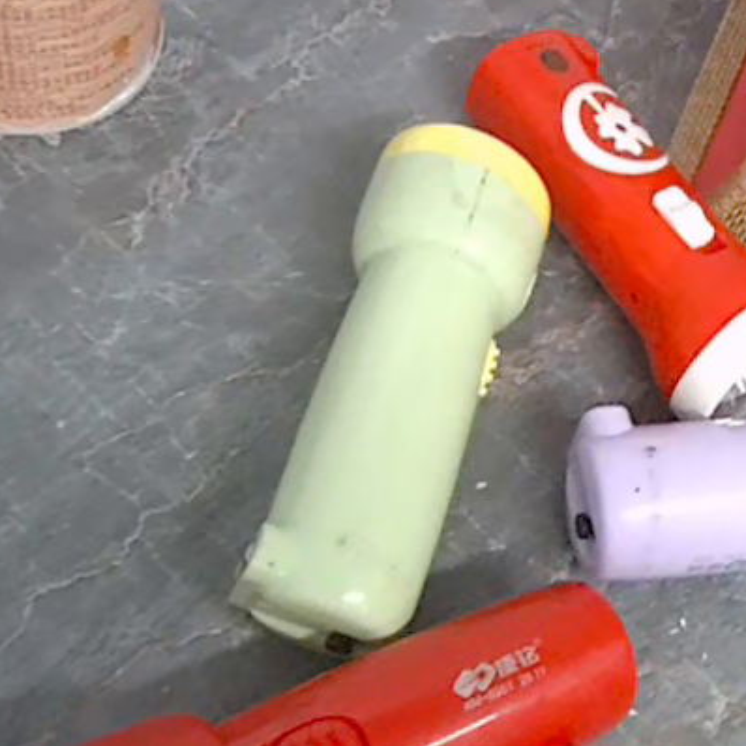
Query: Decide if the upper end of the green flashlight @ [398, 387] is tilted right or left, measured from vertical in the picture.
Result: Right
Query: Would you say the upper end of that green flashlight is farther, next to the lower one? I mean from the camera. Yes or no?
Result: Yes
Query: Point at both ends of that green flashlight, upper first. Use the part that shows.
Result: [473, 129] and [322, 647]
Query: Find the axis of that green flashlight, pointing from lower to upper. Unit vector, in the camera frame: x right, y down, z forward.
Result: x=0.27, y=-0.85, z=0.46
